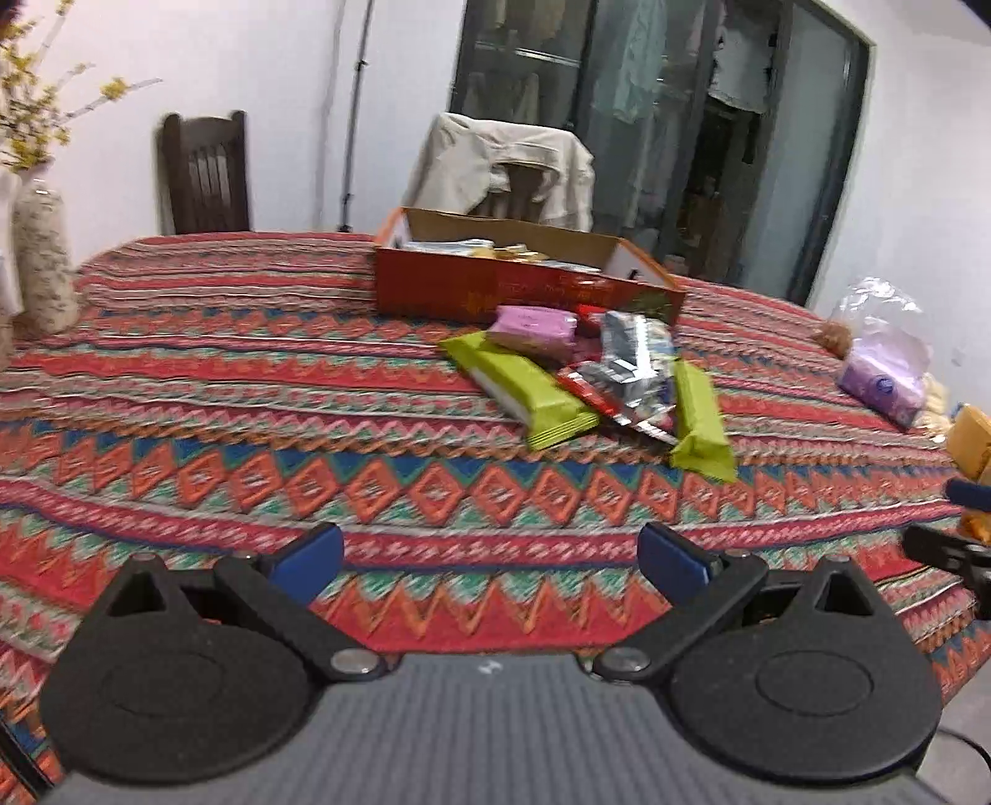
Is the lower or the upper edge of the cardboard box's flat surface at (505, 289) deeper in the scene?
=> lower
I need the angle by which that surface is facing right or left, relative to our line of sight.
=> right by 6°
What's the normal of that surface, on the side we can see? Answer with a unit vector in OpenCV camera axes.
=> [0.08, 0.61, -0.79]
